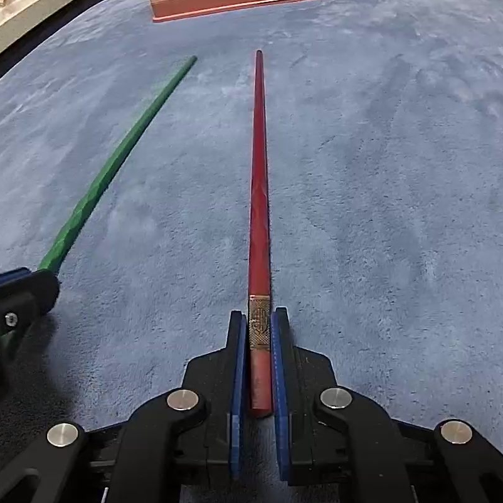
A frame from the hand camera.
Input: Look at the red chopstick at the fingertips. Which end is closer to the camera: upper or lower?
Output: Lower
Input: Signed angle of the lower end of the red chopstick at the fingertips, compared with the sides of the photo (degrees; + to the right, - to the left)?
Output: 0
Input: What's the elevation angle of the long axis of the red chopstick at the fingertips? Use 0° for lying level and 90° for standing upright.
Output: 2 degrees
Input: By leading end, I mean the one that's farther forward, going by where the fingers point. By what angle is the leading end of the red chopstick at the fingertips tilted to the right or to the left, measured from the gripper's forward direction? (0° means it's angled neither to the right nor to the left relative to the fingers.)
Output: 0 degrees
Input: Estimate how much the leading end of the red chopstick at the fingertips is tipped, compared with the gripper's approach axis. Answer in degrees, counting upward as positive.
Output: 33
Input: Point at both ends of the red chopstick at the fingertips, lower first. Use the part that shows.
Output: <259, 417> and <259, 50>
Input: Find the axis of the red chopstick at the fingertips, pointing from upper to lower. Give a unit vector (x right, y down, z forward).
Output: [-0.01, 0.78, -0.62]
